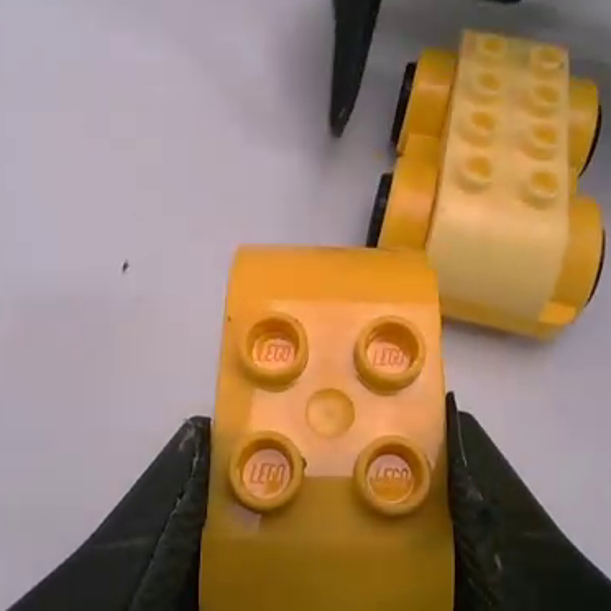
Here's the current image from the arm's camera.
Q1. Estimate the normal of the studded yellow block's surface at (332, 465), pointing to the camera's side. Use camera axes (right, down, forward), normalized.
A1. x=-0.06, y=-0.35, z=-0.94

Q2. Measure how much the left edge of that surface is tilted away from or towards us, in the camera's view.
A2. away by 1 degree

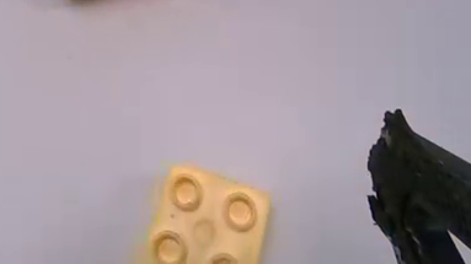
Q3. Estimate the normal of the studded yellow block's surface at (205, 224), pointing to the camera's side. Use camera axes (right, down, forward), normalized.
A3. x=-0.02, y=-0.28, z=-0.96

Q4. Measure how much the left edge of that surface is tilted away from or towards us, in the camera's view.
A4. away by 4 degrees

